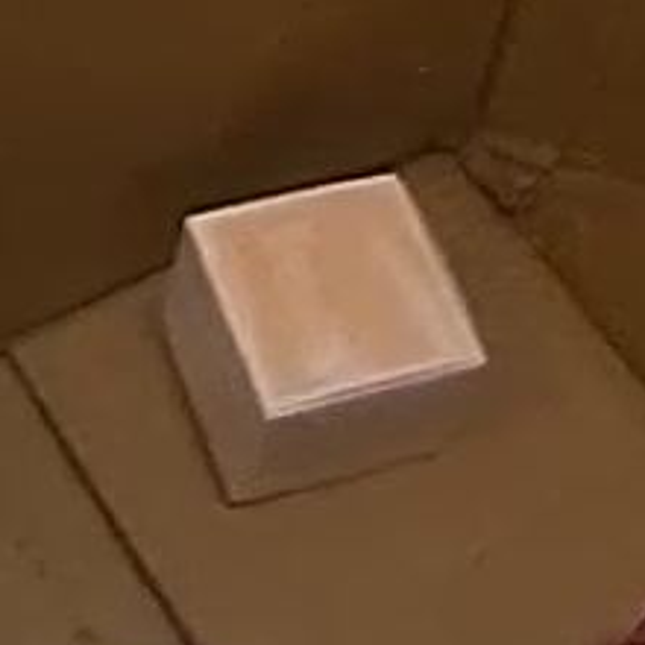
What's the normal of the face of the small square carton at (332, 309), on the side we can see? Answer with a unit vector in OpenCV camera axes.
x=0.20, y=-0.48, z=-0.86

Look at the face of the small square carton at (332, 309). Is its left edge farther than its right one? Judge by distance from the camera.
nope

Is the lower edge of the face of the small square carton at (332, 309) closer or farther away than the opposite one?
closer

